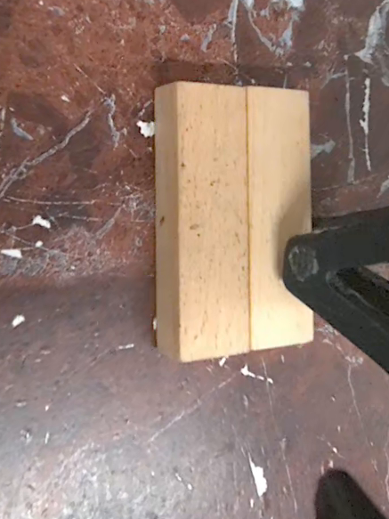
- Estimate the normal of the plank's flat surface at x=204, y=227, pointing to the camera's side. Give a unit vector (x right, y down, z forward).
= (0.52, 0.07, -0.85)
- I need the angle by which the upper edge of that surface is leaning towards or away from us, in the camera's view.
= Towards us by 2°.
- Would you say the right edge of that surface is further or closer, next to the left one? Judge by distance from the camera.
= Further.
